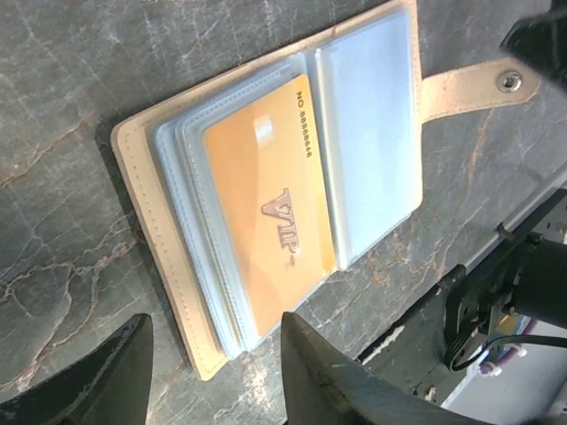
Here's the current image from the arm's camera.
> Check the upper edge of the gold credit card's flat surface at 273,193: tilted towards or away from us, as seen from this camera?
Towards.
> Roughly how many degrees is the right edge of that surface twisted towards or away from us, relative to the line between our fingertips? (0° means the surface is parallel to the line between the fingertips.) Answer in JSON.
{"direction": "away", "degrees": 39}
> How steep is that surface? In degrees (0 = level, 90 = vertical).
2 degrees.
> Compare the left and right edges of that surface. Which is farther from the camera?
Right.
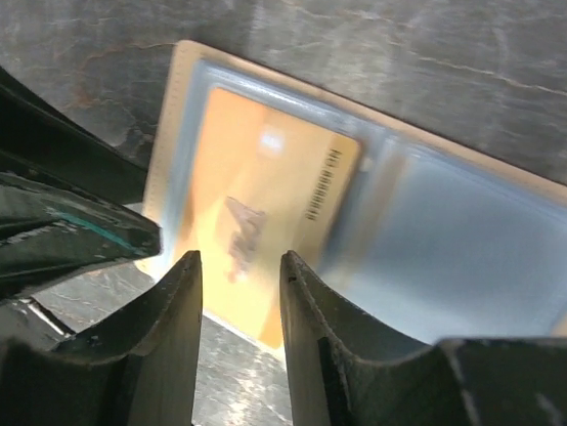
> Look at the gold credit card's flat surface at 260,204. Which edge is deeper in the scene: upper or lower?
Lower.
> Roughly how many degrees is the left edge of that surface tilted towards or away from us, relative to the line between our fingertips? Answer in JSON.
{"direction": "away", "degrees": 31}
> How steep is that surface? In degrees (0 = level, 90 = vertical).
1 degree.
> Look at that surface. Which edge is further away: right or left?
Left.
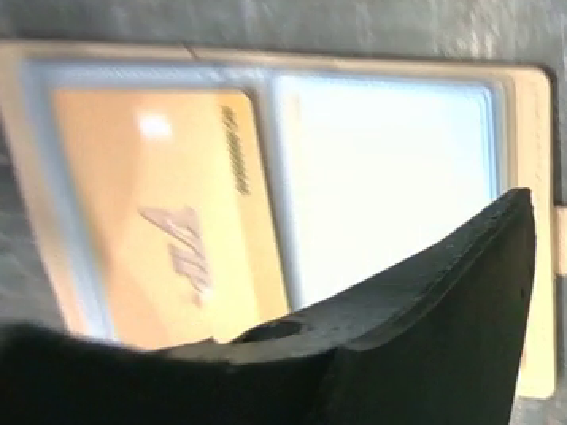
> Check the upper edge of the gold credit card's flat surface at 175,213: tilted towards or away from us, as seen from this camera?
Towards.
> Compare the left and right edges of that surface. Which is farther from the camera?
Left.
